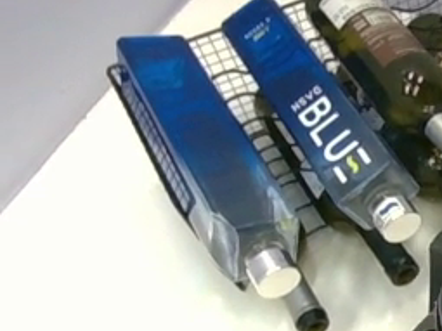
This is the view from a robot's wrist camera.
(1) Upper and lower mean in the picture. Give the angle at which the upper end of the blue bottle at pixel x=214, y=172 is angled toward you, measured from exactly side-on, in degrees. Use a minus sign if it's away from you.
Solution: -46
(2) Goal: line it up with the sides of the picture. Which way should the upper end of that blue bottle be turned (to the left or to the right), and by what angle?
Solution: turn it 31° right
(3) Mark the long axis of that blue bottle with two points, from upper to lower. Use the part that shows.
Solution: x=131, y=34 and x=287, y=295
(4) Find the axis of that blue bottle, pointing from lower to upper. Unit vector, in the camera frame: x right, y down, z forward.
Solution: x=-0.34, y=-0.63, z=0.69
